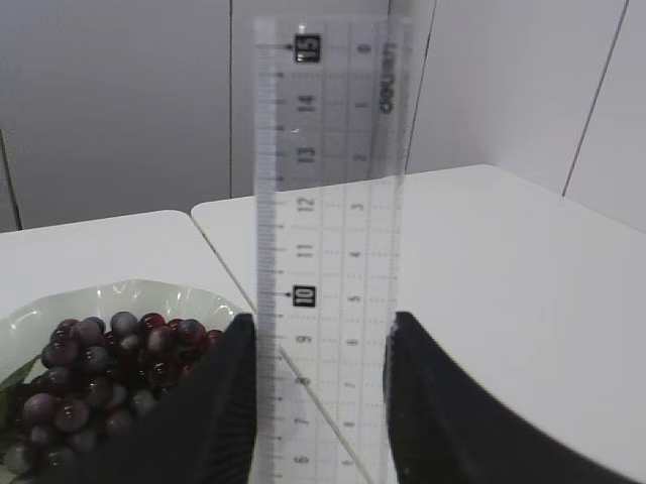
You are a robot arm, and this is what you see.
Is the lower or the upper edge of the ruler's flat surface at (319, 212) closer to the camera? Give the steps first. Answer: Normal (right, down, forward): x=-0.04, y=0.22, z=-0.97
Result: the upper edge
